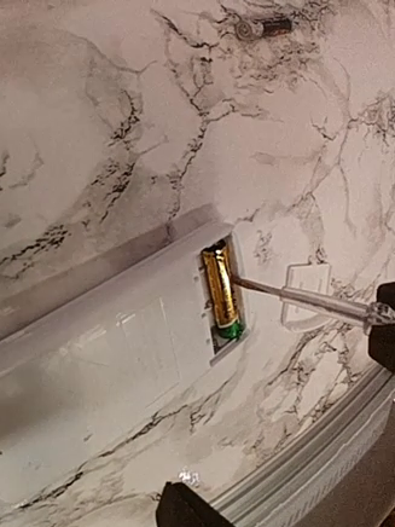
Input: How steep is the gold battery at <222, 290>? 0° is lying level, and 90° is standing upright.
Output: 0 degrees
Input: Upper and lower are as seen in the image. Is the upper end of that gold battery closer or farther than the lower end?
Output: closer
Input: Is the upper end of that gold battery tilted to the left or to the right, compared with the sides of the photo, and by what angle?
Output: to the left by 11 degrees
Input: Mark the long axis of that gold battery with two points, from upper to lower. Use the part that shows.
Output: <212, 242> and <231, 338>
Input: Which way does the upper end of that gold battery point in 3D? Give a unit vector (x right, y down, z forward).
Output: x=-0.22, y=-0.89, z=-0.41
